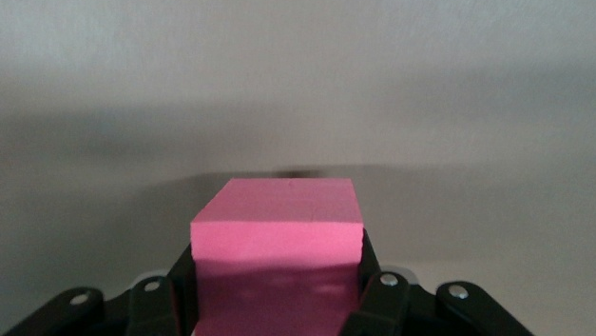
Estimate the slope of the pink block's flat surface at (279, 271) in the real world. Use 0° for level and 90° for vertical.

1°

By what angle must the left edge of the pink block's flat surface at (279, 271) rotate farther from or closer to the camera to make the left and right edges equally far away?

turn it 7° closer to the camera

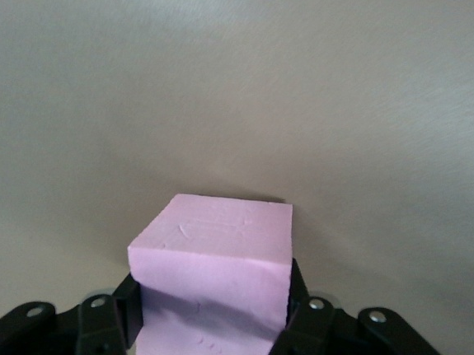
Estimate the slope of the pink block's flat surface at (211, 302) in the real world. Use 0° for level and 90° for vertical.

1°

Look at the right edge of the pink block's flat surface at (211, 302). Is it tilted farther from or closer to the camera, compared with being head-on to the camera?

closer to the camera

